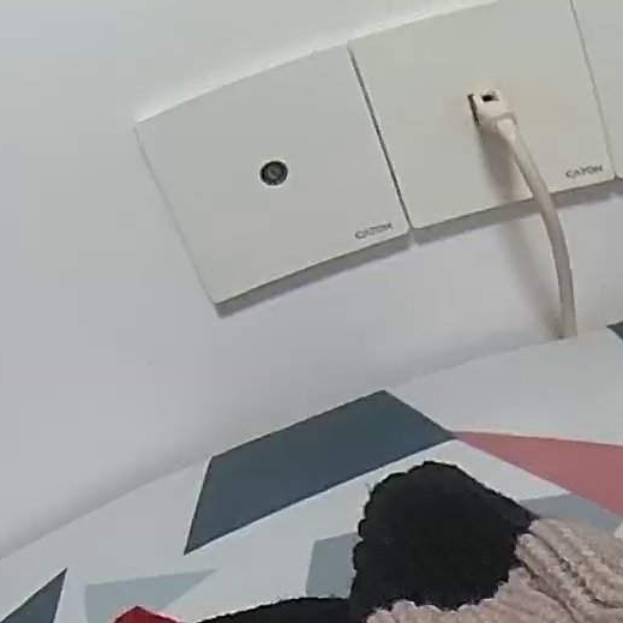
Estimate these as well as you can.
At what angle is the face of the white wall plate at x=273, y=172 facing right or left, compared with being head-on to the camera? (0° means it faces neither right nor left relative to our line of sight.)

4 deg left

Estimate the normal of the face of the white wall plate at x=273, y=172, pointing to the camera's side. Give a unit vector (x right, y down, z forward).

[-0.03, 0.25, -0.97]

